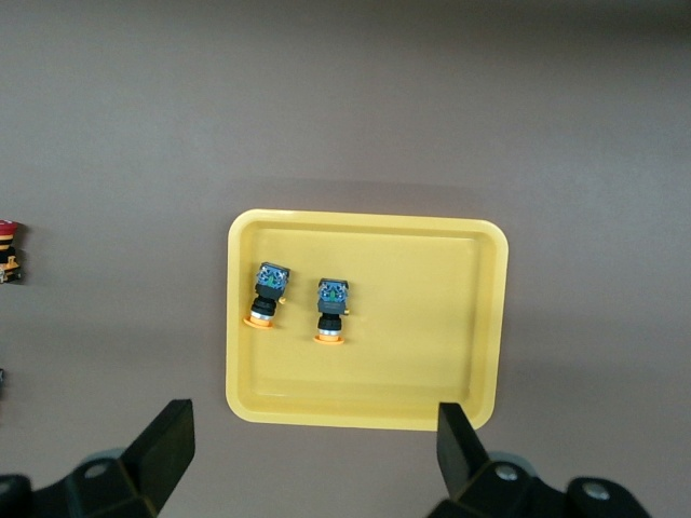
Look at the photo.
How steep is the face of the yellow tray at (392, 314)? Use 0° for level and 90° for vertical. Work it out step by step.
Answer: Normal (right, down, forward): x=-0.01, y=0.09, z=-1.00
Up: x=-0.02, y=0.10, z=-1.00
Result: 0°
